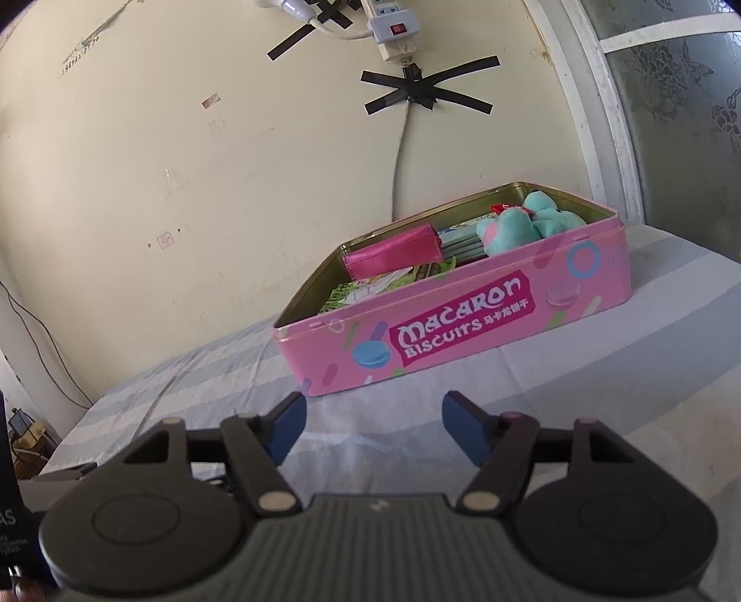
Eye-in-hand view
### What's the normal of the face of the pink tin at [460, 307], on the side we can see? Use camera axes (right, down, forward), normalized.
(-0.11, 0.42, -0.90)

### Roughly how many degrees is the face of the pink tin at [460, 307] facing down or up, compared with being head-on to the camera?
down by 26°

